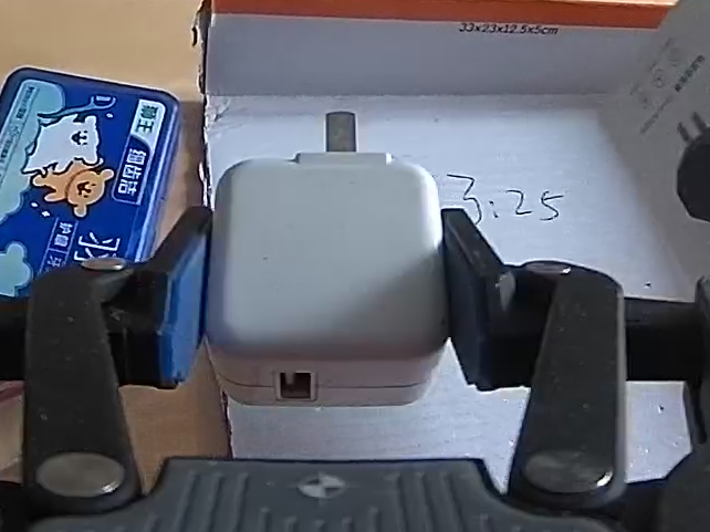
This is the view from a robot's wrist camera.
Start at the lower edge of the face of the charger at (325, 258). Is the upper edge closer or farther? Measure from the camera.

Farther

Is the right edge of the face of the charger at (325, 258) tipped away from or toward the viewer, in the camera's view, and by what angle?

1 degree away

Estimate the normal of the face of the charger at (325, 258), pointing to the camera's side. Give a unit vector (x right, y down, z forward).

(0.04, -0.43, -0.90)

